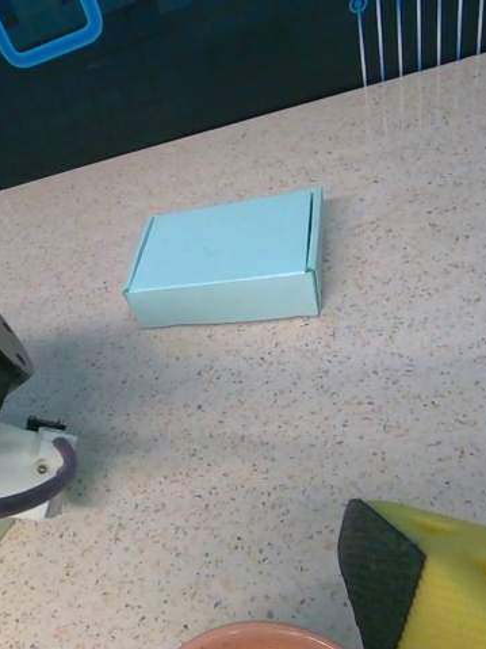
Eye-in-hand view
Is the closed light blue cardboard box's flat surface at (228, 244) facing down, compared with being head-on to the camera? No
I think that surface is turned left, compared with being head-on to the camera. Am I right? Yes
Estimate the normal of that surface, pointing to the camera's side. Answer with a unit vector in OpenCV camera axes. (-0.23, -0.66, -0.72)
